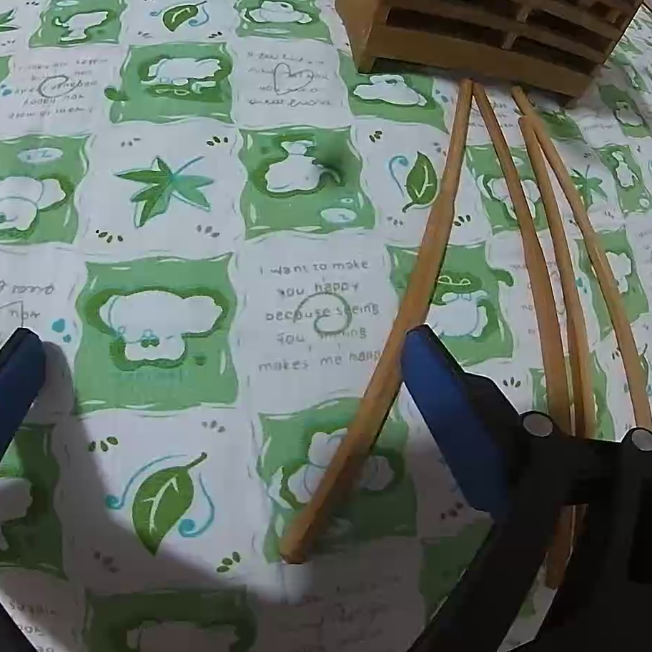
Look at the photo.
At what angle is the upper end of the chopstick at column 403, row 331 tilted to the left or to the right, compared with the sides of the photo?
right by 21°
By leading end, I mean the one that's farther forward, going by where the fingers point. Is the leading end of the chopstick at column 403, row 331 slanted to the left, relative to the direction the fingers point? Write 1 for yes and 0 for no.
0
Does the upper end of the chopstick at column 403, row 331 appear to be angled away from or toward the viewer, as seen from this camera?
away
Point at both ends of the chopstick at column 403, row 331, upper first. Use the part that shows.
column 470, row 80 and column 290, row 563
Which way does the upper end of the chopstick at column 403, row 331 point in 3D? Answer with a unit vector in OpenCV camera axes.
(0.39, -0.84, 0.36)
